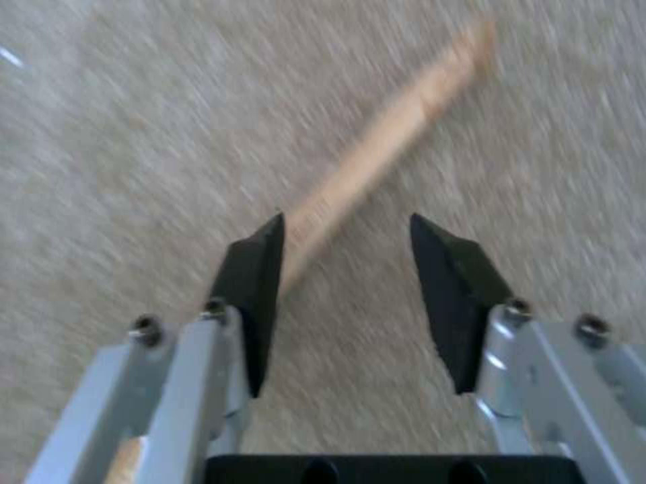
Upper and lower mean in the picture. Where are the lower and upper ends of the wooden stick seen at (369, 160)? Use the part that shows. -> (267, 275) and (492, 23)
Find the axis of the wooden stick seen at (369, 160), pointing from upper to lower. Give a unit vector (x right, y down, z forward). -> (-0.75, 0.64, -0.15)
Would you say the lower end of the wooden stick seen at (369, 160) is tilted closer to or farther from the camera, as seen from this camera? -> closer to the camera
